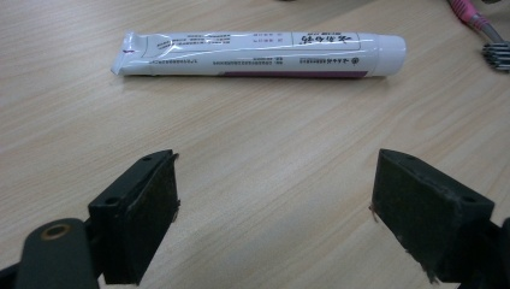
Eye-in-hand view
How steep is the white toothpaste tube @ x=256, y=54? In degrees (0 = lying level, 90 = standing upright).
5°
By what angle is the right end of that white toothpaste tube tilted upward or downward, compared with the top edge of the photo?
0°
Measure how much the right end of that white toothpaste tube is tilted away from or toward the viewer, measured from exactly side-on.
2° toward
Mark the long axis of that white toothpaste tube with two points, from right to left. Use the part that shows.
x=405, y=55 and x=109, y=54
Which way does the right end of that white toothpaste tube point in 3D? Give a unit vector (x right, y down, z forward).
x=1.00, y=0.01, z=-0.03
